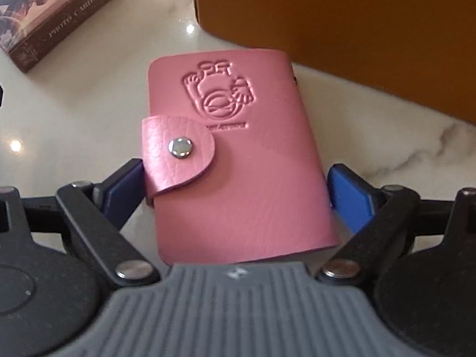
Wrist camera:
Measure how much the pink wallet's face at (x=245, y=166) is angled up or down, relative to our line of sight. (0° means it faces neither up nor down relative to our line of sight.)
Up by 22 deg.
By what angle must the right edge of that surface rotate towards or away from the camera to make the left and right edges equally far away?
Turn it towards the camera by 3 deg.
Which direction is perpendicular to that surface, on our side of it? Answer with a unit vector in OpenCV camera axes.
(0.02, -0.33, -0.94)
